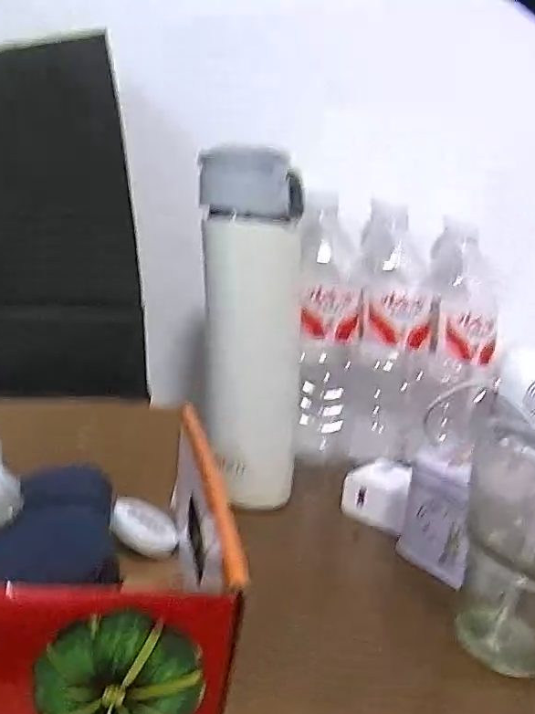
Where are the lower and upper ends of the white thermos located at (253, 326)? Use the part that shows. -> (246, 509) and (241, 146)
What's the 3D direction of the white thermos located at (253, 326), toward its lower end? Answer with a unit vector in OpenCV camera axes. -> x=-0.06, y=0.99, z=0.16
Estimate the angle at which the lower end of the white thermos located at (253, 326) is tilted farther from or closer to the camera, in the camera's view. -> Farther from the camera by 7°
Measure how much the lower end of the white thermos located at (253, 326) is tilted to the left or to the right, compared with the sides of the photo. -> To the right by 1°
